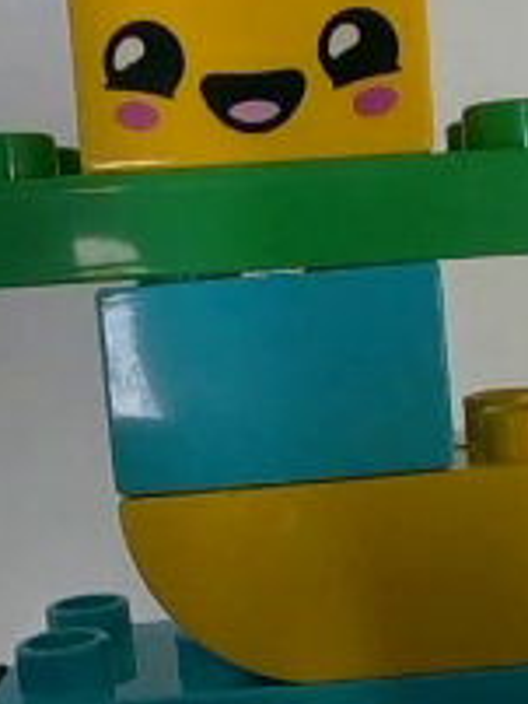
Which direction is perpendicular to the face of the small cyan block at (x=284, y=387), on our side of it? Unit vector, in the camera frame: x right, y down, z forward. (-0.04, 0.06, -1.00)
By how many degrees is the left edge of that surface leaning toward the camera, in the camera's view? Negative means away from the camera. -1
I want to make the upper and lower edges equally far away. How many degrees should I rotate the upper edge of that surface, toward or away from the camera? Turn it away from the camera by 5°
